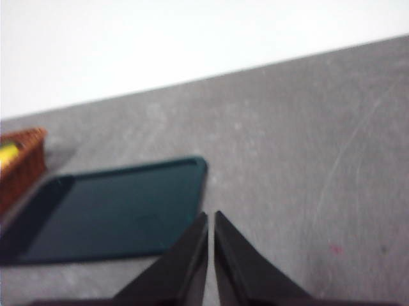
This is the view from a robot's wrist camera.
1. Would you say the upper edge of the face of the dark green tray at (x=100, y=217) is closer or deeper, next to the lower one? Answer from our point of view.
deeper
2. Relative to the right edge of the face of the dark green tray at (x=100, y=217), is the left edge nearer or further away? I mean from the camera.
further away
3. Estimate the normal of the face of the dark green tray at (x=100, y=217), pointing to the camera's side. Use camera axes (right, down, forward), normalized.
(-0.25, -0.82, -0.52)
